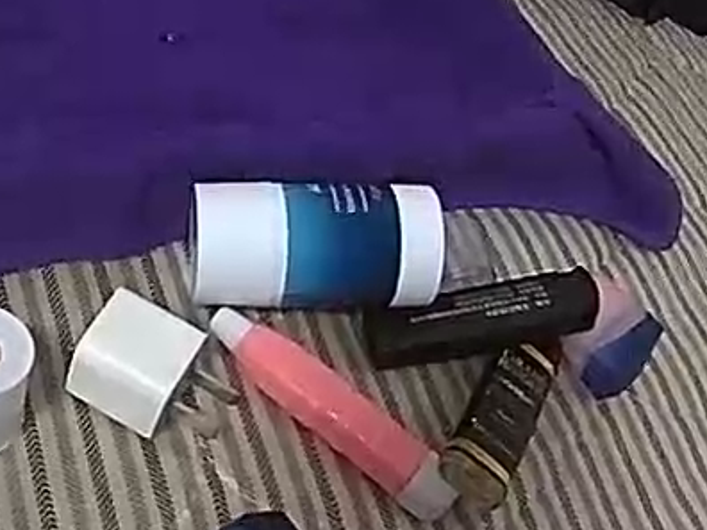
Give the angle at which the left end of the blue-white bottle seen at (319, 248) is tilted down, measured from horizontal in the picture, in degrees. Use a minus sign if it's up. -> 0
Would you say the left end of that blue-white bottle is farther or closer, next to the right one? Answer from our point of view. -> closer
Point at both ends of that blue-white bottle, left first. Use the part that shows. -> (188, 248) and (449, 247)
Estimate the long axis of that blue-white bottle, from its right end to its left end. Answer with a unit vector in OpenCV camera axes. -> (-0.95, 0.00, -0.33)
